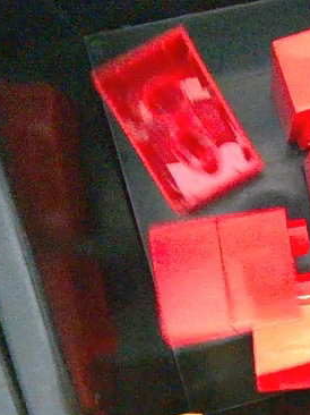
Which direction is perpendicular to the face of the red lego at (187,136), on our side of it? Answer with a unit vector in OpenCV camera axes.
x=-0.21, y=0.02, z=-0.98
